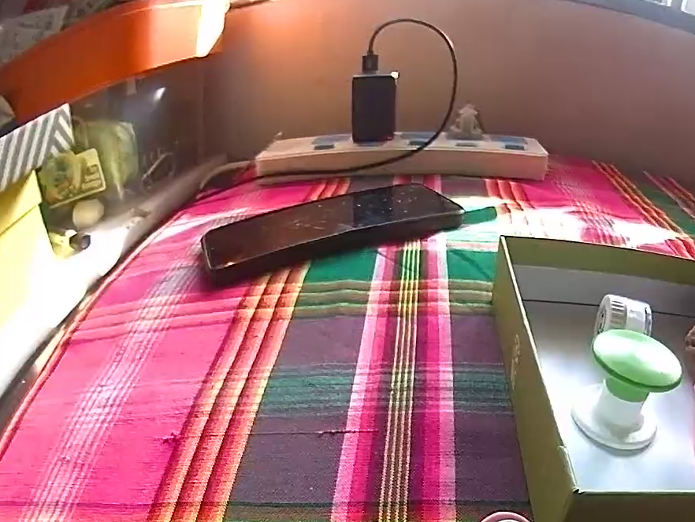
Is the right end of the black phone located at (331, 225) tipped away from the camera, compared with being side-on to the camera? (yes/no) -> Yes
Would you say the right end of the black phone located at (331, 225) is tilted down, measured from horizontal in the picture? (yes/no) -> No
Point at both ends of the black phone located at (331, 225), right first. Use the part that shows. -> (462, 201) and (204, 263)
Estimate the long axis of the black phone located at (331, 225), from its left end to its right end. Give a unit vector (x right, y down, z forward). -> [0.93, -0.22, 0.28]
